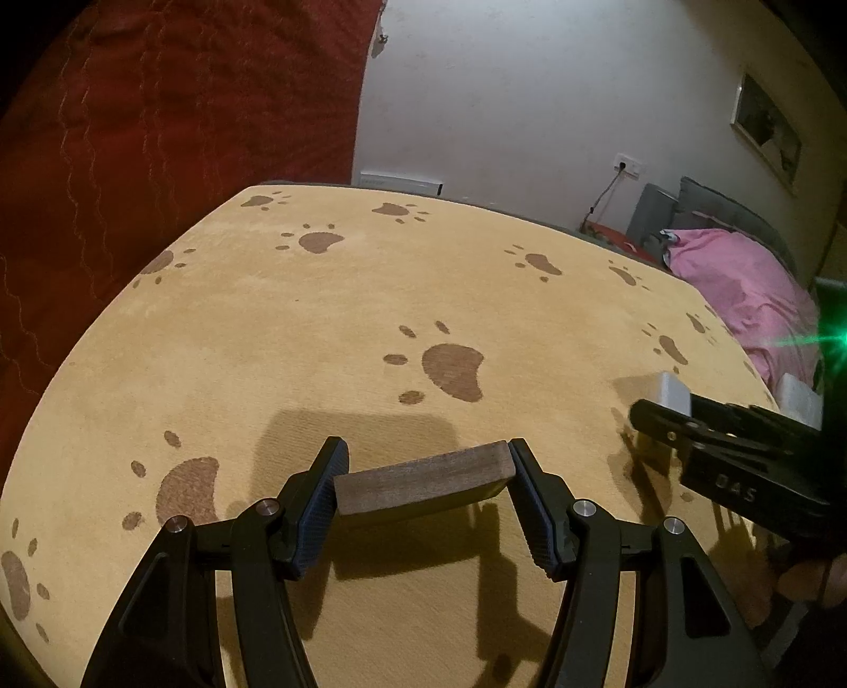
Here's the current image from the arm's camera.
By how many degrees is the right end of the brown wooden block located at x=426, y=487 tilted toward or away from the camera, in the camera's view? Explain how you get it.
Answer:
Ends: right x=513, y=464; left x=337, y=505
Axis, left to right (right, down, forward): (0.96, -0.15, 0.22)
Result: 9° away.
